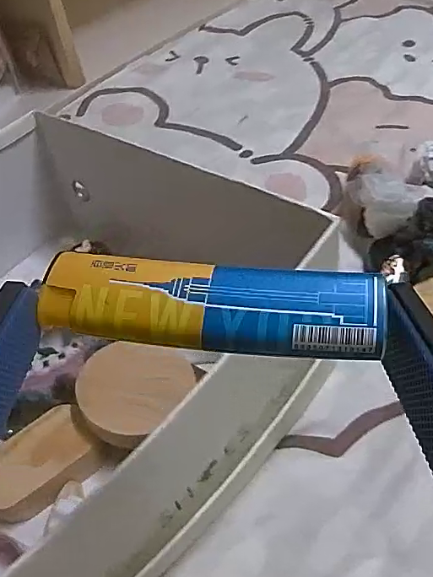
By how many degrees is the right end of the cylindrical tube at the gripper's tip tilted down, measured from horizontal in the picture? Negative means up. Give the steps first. Ends: right (x=386, y=320); left (x=40, y=284)
Result: 6
